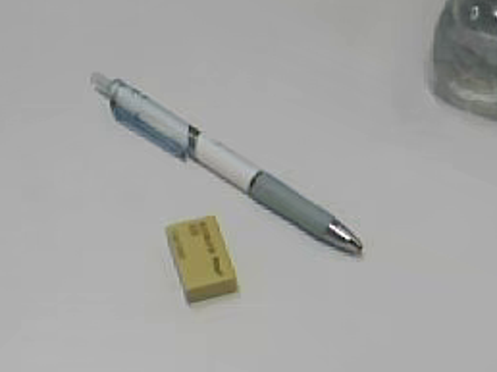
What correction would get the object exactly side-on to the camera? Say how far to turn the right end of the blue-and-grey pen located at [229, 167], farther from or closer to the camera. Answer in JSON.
{"turn": "farther", "degrees": 24}
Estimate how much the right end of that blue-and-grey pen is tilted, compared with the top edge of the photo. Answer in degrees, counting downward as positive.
31
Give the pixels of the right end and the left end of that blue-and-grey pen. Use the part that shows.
[362, 248] and [89, 82]
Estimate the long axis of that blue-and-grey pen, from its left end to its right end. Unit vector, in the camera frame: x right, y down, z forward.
[0.80, 0.48, -0.37]
